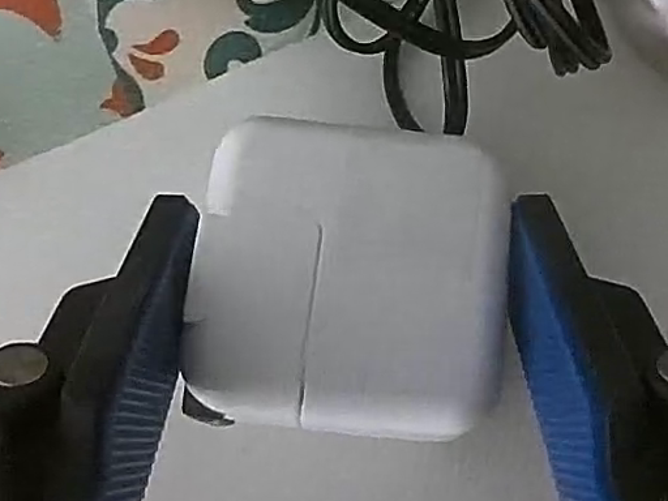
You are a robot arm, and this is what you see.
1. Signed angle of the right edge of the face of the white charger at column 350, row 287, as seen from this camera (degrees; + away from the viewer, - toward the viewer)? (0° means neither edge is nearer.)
0
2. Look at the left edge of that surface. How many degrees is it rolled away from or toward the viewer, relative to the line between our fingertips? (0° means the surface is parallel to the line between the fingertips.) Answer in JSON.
{"direction": "away", "degrees": 1}
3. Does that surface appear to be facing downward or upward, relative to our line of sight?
up
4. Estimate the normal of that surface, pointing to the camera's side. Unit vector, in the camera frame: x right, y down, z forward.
x=-0.02, y=-0.27, z=-0.96
